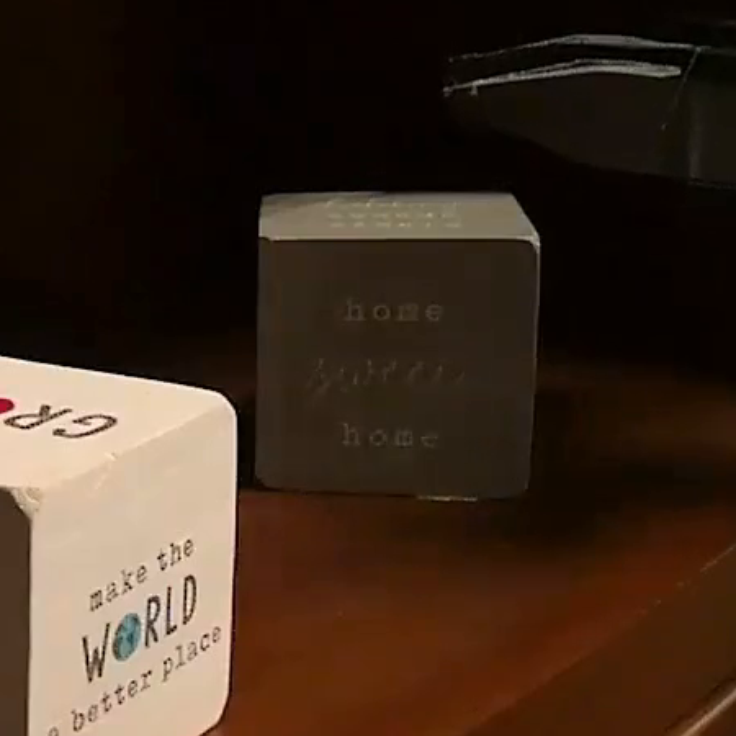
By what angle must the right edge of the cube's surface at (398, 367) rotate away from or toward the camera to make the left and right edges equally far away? Turn it 4 deg toward the camera
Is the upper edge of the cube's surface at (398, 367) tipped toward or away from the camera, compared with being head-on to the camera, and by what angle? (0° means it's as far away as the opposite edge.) 17 deg toward the camera
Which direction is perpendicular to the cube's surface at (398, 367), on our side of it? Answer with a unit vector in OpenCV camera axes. x=0.05, y=0.30, z=-0.95
